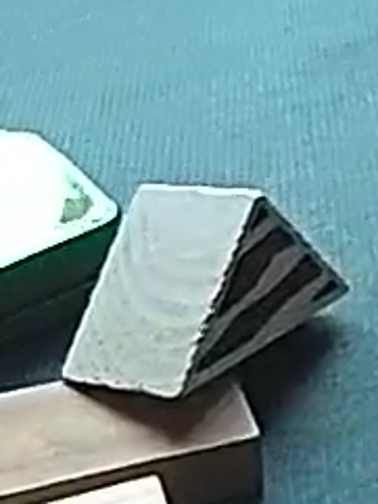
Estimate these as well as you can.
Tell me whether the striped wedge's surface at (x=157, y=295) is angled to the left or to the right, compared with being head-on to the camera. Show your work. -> Normal (right, down, forward): x=-0.52, y=-0.47, z=-0.71
Result: To the left
